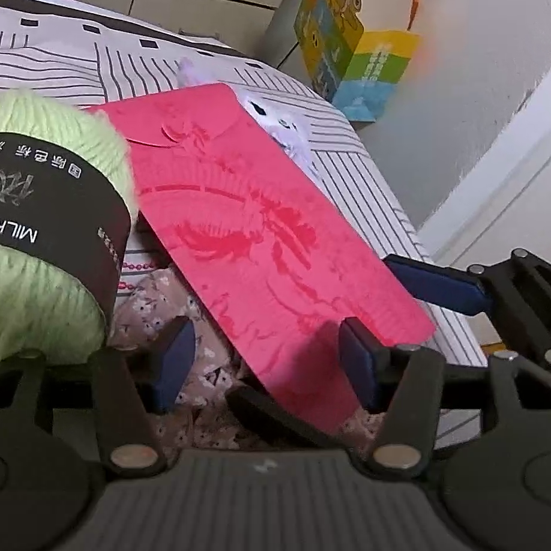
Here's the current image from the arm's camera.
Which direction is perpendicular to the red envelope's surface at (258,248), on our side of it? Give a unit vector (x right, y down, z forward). (0.39, -0.48, -0.79)
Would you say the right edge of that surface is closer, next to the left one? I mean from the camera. No.
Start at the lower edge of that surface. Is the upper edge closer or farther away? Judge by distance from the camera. Farther away.
